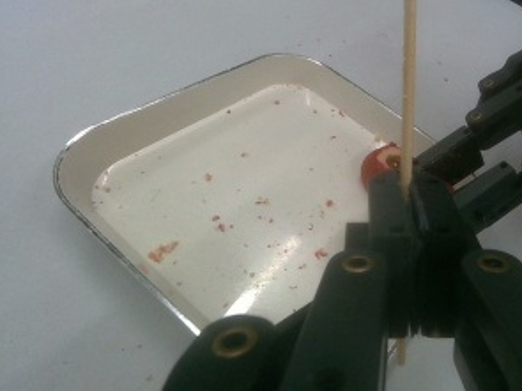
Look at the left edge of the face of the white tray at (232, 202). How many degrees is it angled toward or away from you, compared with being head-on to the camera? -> 1 degree toward
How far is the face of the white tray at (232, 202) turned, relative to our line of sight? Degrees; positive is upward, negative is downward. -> 35
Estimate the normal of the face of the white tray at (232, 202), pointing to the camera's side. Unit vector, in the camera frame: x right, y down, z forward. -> (0.07, -0.59, -0.80)
